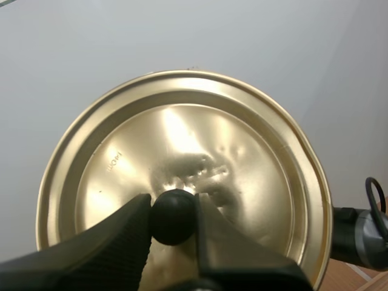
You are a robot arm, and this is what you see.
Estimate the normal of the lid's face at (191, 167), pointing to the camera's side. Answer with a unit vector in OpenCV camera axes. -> x=-0.08, y=-0.13, z=-0.99
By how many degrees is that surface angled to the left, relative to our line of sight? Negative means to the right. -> 5
